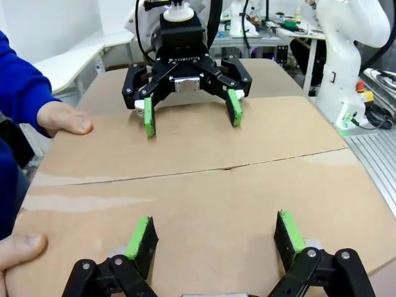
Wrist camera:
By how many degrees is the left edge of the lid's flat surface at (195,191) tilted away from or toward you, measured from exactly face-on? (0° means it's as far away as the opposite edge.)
away by 7°
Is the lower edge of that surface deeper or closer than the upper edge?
closer
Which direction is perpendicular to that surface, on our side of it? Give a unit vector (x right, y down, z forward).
(-0.08, -0.79, -0.61)
